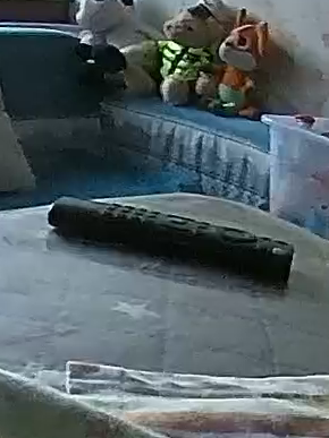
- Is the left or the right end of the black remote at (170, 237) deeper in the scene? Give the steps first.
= Ends: left (48, 213); right (291, 266)
Axis, right to left (right, down, forward): x=-0.97, y=-0.18, z=0.15
Result: The left end.
